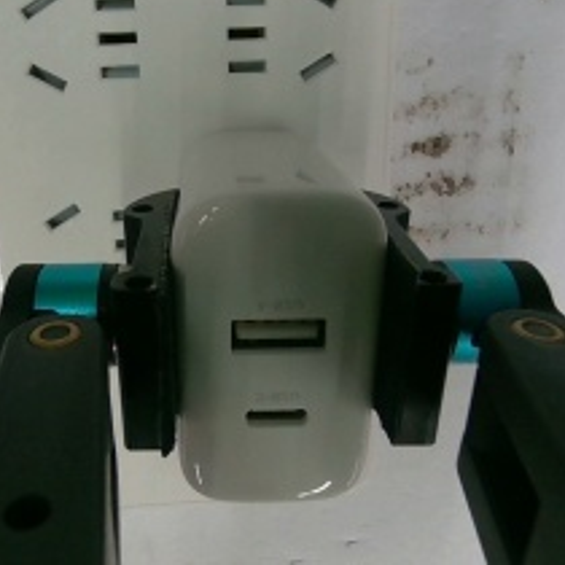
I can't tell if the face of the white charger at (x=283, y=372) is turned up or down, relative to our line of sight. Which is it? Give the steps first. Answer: Normal (right, down, forward): x=0.15, y=0.36, z=-0.92
Result: down
